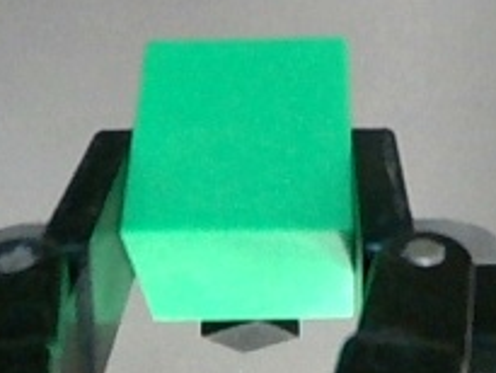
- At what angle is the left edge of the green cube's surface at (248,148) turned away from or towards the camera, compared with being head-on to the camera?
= 6 degrees away from the camera
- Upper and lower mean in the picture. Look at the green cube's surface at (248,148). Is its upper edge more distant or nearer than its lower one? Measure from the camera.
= more distant
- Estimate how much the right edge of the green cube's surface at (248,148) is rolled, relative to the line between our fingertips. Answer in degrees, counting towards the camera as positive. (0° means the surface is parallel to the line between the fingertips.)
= 2
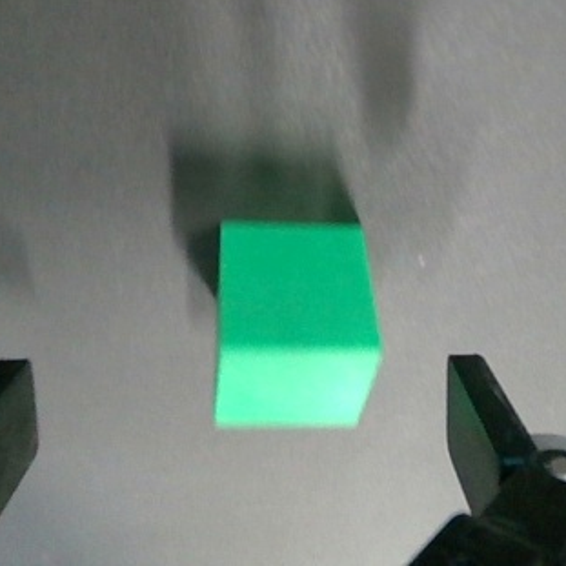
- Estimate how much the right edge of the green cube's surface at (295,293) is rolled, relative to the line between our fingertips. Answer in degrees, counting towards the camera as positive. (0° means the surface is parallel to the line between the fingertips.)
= -6
